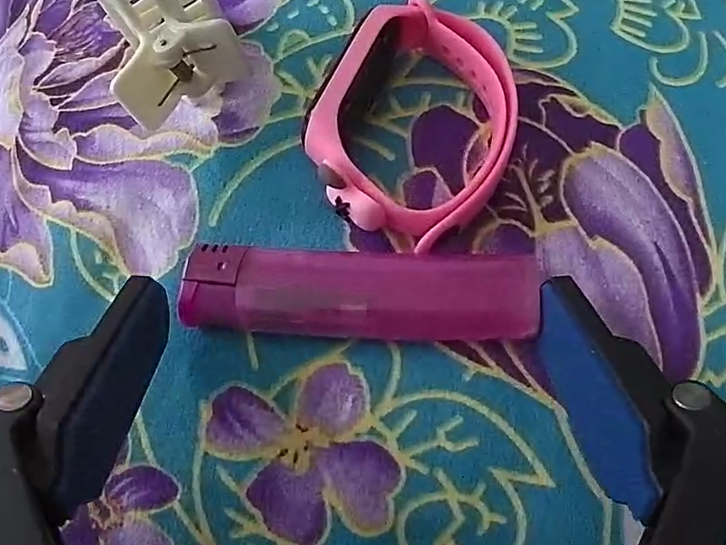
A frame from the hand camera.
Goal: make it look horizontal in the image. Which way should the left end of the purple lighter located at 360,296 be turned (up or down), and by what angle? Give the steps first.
Ends: left 179,284; right 541,297
Result: Turn it down by 2°
